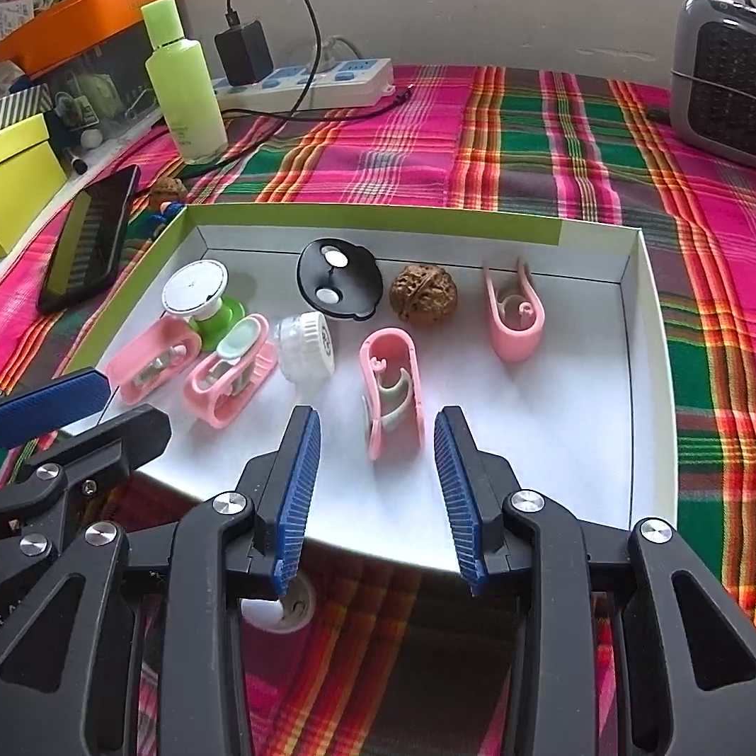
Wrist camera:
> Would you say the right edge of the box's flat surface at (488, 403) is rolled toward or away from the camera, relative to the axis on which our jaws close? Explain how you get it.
Normal (right, down, forward): x=-0.15, y=-0.51, z=-0.85
Line between the fingertips: x=1.00, y=0.00, z=0.02
Result: toward the camera
